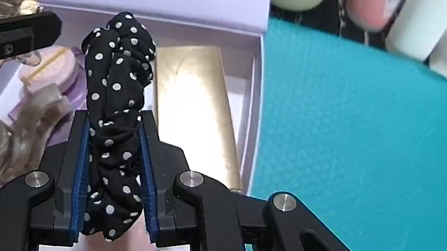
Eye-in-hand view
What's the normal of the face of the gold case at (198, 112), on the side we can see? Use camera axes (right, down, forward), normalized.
(0.19, -0.45, -0.87)
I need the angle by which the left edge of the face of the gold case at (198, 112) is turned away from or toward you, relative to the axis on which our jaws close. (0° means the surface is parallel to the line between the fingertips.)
6 degrees away from me
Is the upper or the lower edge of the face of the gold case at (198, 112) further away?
the upper edge
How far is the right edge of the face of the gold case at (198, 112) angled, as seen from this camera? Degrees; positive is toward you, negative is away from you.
-8
